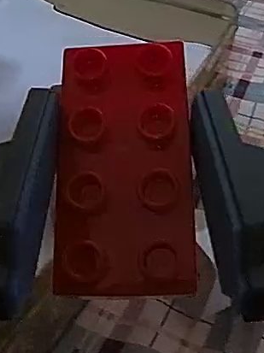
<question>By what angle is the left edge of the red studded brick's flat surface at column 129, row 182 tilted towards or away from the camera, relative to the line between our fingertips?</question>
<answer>Away from the camera by 4 degrees</answer>
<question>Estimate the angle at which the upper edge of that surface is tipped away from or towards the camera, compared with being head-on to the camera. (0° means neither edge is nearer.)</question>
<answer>Away from the camera by 12 degrees</answer>
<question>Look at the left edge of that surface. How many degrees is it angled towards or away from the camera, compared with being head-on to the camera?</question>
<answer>Away from the camera by 3 degrees</answer>
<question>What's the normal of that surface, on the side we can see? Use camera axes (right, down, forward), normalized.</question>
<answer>x=-0.05, y=-0.23, z=-0.97</answer>
